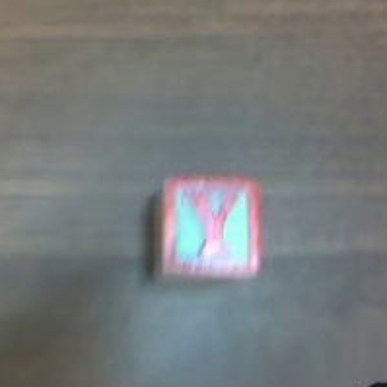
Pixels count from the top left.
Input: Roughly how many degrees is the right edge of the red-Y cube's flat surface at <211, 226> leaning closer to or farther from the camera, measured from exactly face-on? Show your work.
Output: Normal (right, down, forward): (0.08, -0.16, -0.98)
Result: Farther from the camera by 6 degrees.
